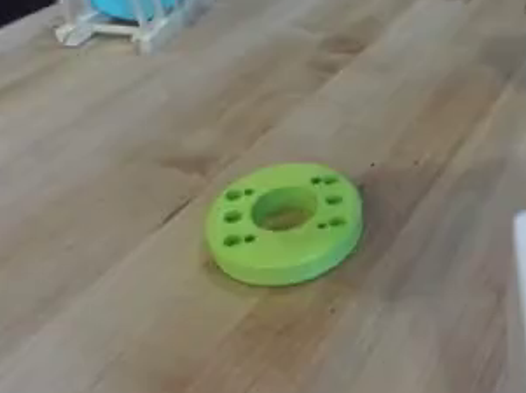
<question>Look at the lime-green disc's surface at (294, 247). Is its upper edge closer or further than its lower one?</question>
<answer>further</answer>
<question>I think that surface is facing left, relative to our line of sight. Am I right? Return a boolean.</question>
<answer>true</answer>
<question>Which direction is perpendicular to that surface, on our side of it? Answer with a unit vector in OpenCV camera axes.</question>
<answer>[-0.17, -0.73, -0.66]</answer>
